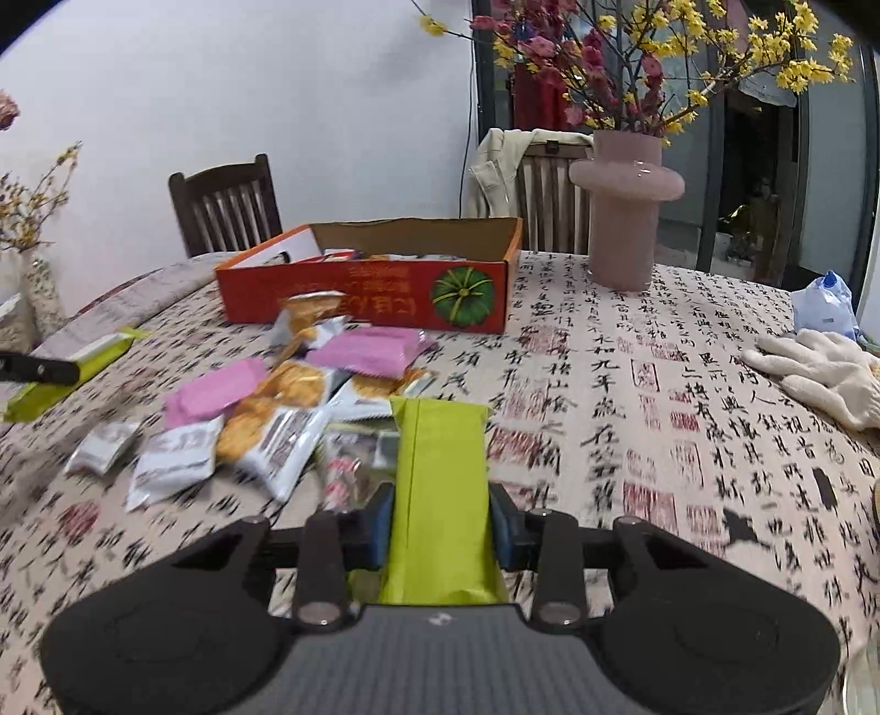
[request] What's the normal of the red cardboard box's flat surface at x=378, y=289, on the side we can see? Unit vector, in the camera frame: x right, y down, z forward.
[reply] [-0.23, 0.53, -0.82]
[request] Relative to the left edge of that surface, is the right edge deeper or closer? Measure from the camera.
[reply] closer
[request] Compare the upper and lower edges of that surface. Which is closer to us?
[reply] upper
